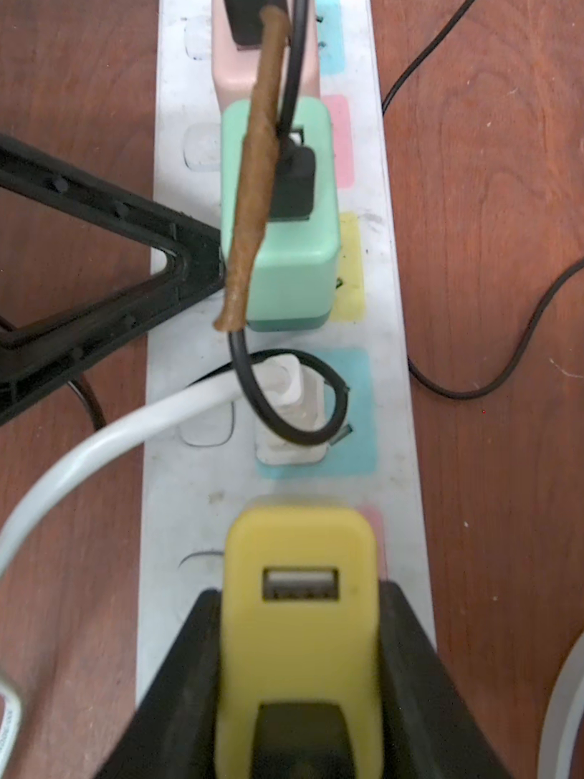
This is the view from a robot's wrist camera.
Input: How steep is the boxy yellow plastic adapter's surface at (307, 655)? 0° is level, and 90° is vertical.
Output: 5 degrees
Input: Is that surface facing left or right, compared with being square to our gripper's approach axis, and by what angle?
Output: 2 degrees right
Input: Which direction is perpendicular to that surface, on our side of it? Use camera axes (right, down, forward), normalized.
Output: [-0.01, -0.12, -0.99]
